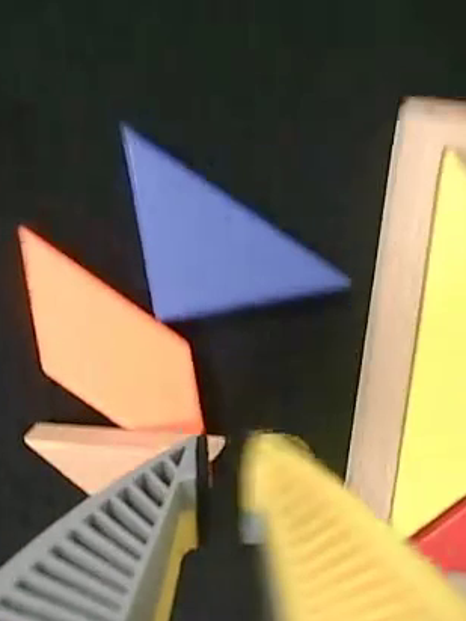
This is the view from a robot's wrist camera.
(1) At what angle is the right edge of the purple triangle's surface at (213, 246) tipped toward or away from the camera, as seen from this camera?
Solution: 2 deg toward the camera.
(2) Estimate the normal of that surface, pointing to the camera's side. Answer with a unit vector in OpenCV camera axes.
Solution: (0.00, -0.04, -1.00)
